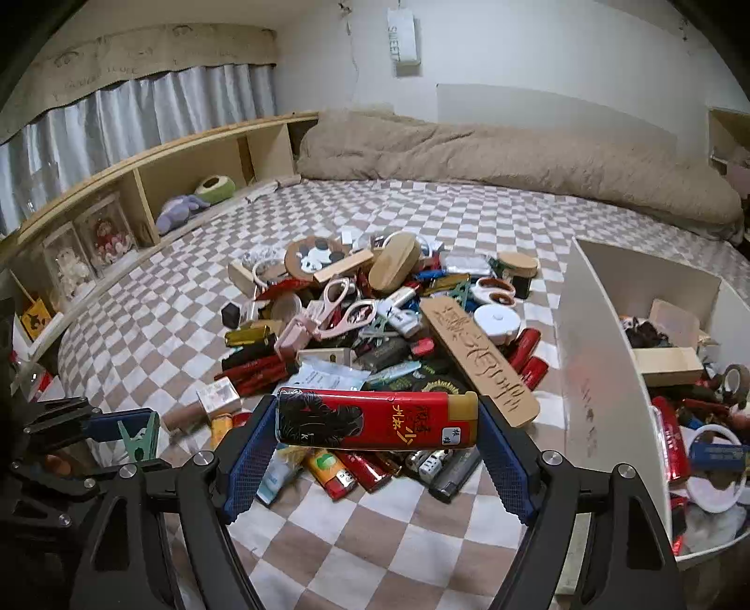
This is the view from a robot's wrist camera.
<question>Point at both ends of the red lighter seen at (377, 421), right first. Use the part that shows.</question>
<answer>(478, 420) and (276, 414)</answer>
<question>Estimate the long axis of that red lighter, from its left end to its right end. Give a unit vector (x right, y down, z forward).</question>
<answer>x=1.00, y=0.04, z=0.01</answer>
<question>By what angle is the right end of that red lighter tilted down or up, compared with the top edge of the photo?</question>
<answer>down by 2°</answer>
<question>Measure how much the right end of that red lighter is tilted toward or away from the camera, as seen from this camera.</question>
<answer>away by 2°</answer>
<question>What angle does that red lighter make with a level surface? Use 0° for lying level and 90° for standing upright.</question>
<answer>7°</answer>
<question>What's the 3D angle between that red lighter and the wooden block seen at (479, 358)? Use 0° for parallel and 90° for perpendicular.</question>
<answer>70°</answer>
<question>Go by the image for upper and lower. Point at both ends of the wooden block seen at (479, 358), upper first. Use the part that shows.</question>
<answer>(427, 294) and (528, 423)</answer>
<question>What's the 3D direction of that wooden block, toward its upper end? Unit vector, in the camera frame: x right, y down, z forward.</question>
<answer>x=-0.33, y=-0.56, z=0.76</answer>
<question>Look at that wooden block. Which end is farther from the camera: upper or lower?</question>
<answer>upper</answer>
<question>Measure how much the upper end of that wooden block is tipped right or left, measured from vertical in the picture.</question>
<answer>left by 38°</answer>
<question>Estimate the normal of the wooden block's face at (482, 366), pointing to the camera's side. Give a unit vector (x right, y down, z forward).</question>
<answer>x=-0.04, y=-0.79, z=-0.61</answer>
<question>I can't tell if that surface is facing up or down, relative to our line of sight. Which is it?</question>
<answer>up</answer>
